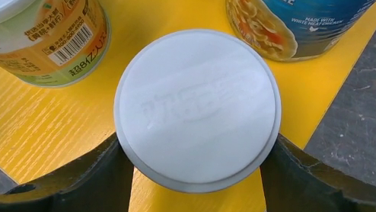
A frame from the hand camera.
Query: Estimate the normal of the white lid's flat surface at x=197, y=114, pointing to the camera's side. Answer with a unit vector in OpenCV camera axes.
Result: x=-0.02, y=-0.26, z=-0.96
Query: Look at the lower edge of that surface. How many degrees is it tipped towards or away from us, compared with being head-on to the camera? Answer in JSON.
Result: {"direction": "towards", "degrees": 14}
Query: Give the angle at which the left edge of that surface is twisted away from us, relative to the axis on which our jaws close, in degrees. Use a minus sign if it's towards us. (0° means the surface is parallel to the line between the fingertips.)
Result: -1
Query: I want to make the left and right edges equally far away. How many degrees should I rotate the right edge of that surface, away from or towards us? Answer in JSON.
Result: {"turn": "none", "degrees": 0}
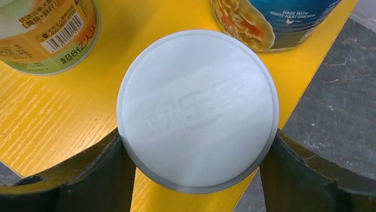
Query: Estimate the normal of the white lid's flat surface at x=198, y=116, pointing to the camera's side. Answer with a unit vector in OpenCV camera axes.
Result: x=-0.06, y=-0.10, z=-0.99
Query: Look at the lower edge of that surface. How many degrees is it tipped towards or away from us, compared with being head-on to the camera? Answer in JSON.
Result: {"direction": "towards", "degrees": 4}
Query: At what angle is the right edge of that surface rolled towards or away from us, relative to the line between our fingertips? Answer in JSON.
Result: {"direction": "towards", "degrees": 1}
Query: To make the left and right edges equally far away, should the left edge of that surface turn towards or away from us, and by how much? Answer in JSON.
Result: {"turn": "towards", "degrees": 1}
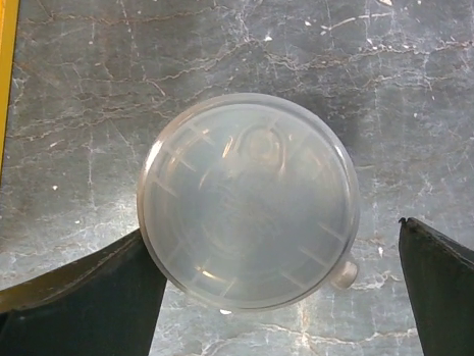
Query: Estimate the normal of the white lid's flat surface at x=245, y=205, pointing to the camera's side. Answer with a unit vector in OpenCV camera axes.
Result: x=-0.09, y=0.10, z=-0.99
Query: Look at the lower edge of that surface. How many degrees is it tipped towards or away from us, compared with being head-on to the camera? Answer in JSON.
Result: {"direction": "away", "degrees": 9}
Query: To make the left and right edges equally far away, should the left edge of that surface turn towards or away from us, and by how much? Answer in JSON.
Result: {"turn": "towards", "degrees": 4}
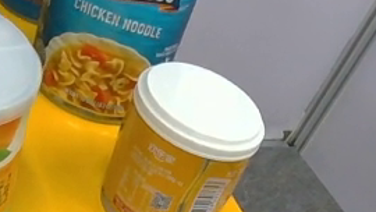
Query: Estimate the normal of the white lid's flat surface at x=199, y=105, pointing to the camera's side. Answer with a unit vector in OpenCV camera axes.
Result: x=0.37, y=-0.78, z=-0.51
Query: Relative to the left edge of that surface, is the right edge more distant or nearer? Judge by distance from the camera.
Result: More distant
